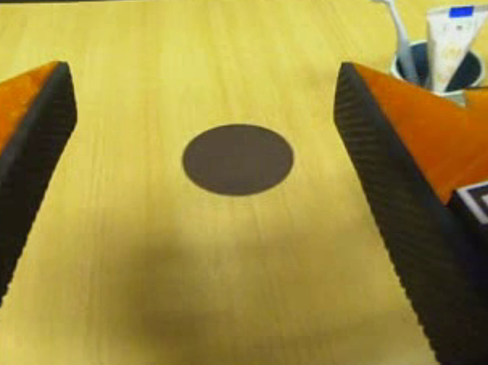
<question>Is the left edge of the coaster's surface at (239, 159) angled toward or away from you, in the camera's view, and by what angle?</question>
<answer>0°</answer>
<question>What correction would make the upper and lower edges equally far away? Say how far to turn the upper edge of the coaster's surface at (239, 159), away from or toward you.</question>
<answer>turn it 33° toward me</answer>
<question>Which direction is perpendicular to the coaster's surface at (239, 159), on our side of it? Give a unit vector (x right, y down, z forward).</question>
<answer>(0.00, -0.50, -0.86)</answer>
